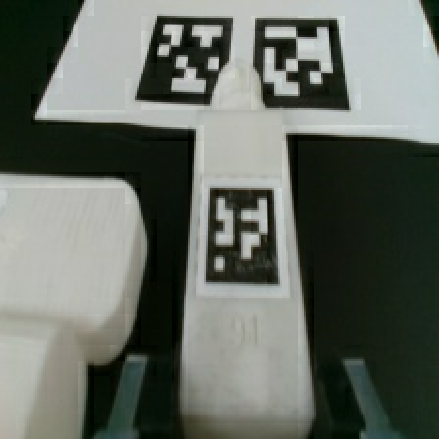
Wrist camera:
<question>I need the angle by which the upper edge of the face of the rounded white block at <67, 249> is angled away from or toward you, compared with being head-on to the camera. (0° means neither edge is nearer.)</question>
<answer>Away by 42 degrees</answer>
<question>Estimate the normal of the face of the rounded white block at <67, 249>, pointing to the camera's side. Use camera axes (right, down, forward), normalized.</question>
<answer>(-0.04, -0.66, -0.75)</answer>
